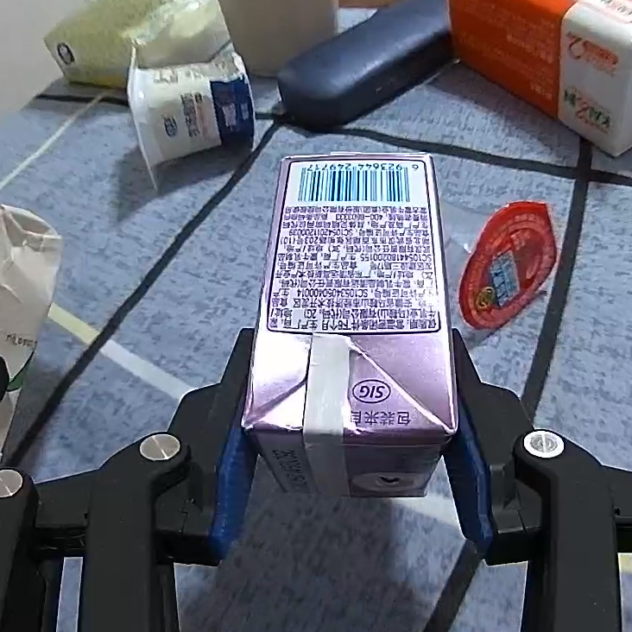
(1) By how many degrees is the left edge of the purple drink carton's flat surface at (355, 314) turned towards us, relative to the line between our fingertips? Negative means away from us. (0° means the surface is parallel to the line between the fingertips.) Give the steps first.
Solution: Normal (right, down, forward): x=-0.11, y=-0.52, z=-0.85
Line between the fingertips: x=1.00, y=0.01, z=-0.04
Result: -4
